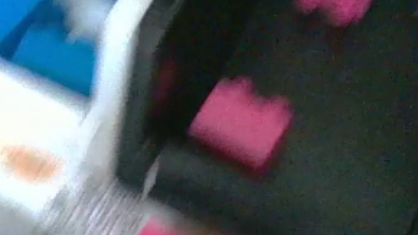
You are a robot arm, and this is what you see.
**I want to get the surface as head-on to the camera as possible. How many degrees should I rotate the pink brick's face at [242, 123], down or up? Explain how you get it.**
Normal (right, down, forward): (-0.06, -0.35, -0.93)
Result: turn it 20 degrees down

